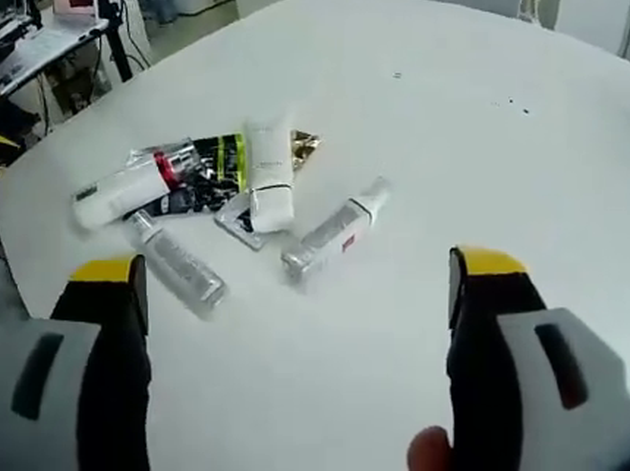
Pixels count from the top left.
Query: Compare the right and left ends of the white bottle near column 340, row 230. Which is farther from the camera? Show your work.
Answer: Ends: right column 391, row 184; left column 286, row 273
Axis, left to right (right, down, forward): [0.72, -0.59, 0.36]
Result: right
